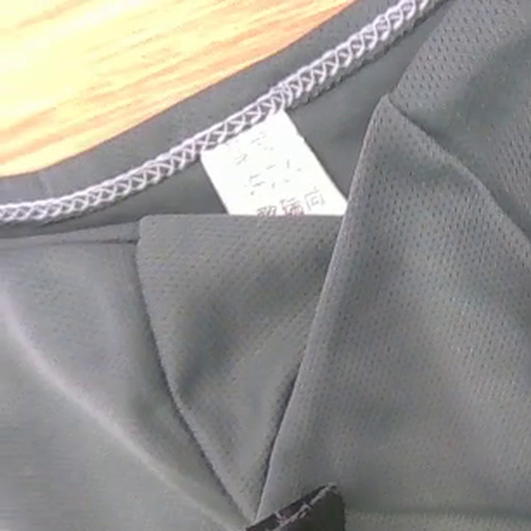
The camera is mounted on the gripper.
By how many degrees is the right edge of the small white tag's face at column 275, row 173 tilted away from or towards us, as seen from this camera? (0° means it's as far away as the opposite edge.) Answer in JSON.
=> {"direction": "towards", "degrees": 23}
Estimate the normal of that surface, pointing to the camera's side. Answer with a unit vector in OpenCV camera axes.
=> [-0.41, -0.01, -0.91]
